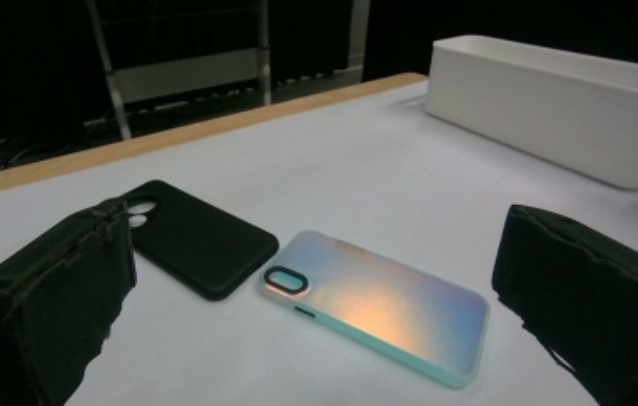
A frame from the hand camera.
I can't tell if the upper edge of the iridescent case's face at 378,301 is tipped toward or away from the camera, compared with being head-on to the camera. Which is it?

Away.

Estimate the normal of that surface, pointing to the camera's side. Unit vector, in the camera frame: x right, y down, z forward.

[0.05, -0.82, -0.57]

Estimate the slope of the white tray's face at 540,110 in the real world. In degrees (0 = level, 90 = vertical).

86°.

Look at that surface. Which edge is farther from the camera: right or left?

Left.

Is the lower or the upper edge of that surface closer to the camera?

Upper.

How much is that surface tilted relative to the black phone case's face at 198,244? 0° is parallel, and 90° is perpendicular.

86°.

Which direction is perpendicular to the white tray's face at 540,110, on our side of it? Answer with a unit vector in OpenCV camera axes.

[-0.80, 0.37, -0.47]

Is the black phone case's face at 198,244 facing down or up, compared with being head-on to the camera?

Up.

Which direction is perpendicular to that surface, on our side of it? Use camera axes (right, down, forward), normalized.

[0.05, -0.81, -0.58]

